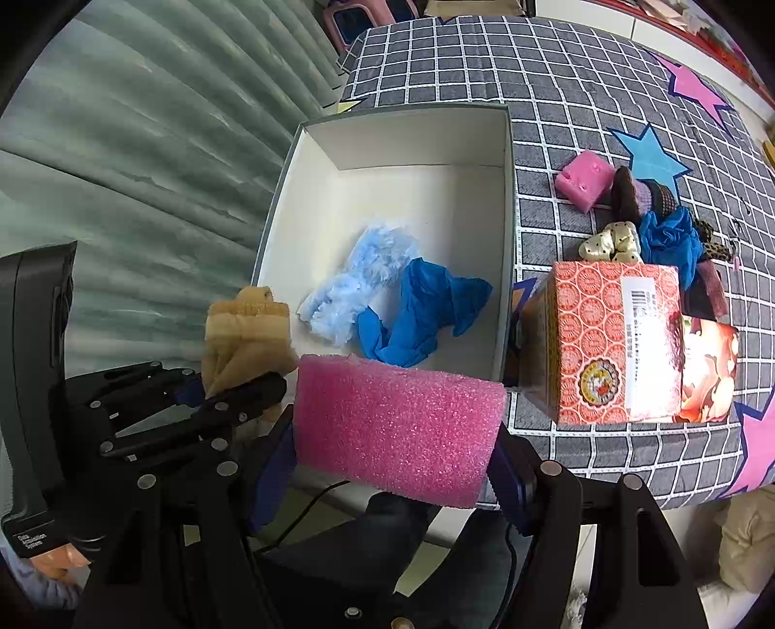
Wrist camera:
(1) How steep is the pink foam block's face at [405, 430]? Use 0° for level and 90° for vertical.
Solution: 4°.
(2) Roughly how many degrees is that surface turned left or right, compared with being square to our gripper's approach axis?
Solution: Left by 13°.
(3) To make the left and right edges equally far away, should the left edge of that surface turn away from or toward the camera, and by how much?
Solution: Turn it toward the camera by 10°.
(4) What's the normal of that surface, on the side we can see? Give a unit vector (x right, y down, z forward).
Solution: (-0.23, -0.14, -0.96)
